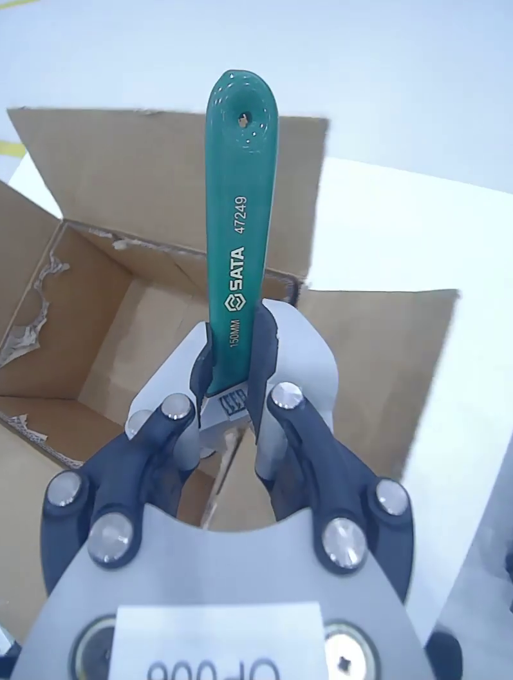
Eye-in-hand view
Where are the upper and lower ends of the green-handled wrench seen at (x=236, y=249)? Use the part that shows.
(x=245, y=71) and (x=228, y=396)

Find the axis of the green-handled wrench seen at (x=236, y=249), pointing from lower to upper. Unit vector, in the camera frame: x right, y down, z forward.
[0.09, -0.84, -0.54]

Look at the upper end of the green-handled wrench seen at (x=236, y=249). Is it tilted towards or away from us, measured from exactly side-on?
towards

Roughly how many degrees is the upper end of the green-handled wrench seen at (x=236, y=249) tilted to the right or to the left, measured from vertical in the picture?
3 degrees right

